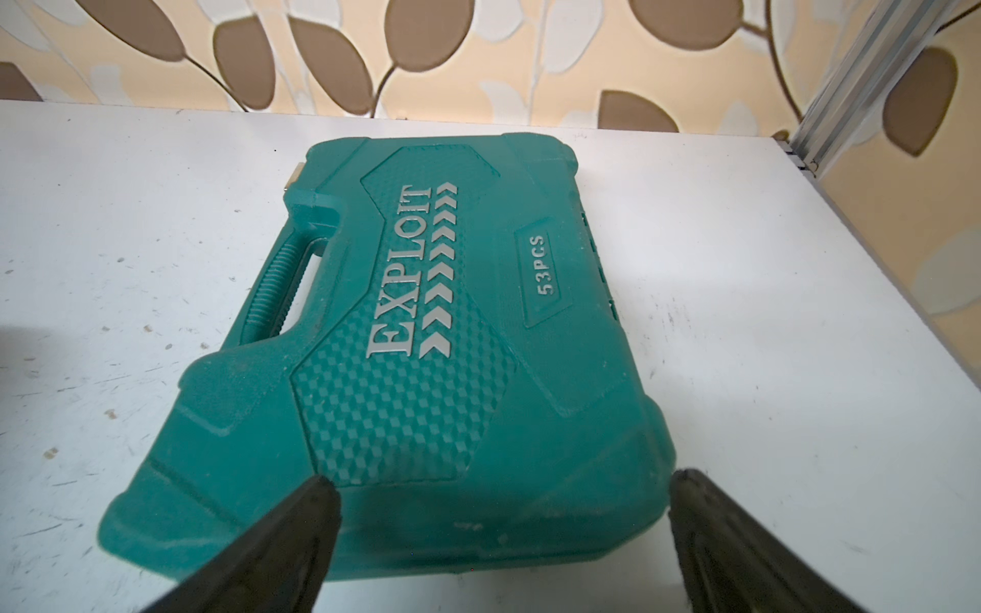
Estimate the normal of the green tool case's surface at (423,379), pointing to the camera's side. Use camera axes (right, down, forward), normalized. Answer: [-0.03, -0.63, -0.77]
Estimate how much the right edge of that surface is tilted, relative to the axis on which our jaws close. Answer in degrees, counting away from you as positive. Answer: -1
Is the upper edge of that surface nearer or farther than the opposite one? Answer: farther
